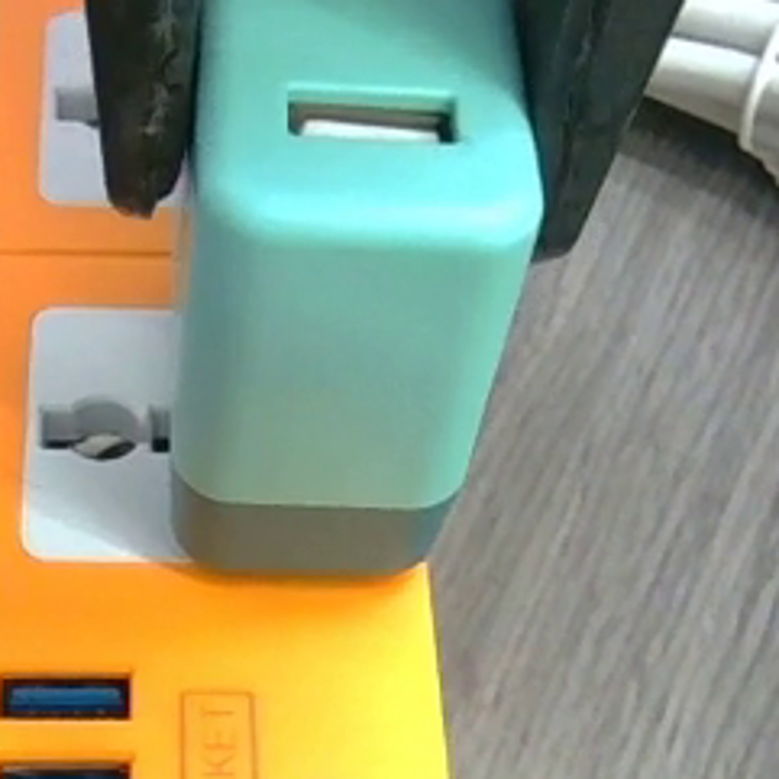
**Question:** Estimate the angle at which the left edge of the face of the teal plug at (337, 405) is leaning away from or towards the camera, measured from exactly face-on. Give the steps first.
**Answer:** Normal (right, down, forward): (0.10, 0.71, -0.70)
Result: towards by 7 degrees

